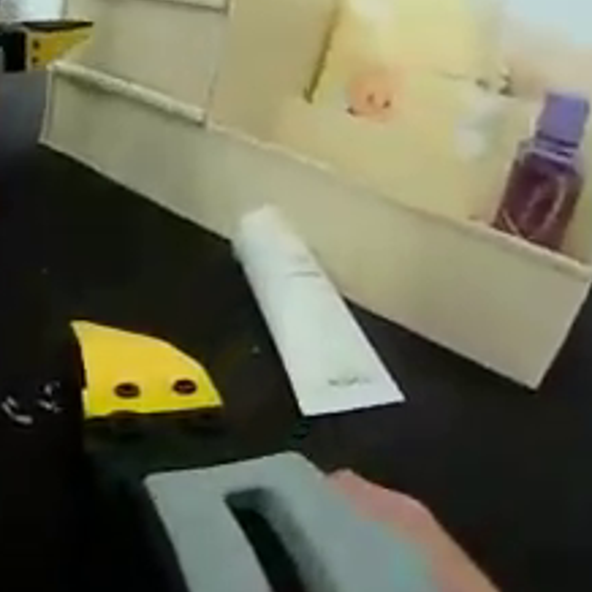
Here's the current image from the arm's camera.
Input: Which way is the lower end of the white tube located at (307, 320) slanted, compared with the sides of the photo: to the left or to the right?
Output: to the right
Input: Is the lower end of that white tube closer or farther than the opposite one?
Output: closer
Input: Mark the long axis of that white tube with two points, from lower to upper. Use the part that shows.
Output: (361, 428) and (246, 214)
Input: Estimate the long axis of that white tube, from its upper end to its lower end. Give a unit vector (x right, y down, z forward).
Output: [0.43, 0.70, -0.57]
